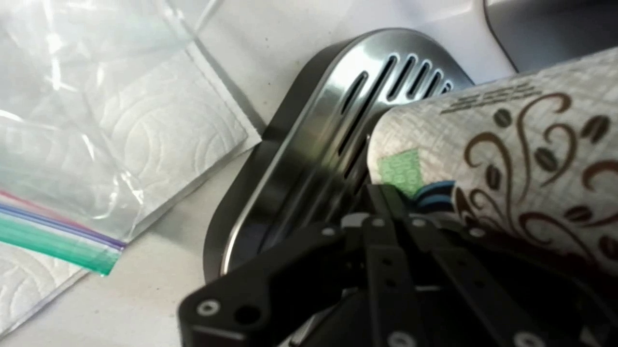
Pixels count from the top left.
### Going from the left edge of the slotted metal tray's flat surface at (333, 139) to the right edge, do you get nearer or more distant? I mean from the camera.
More distant.

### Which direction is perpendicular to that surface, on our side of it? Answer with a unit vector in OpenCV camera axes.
[0.46, 0.11, -0.88]

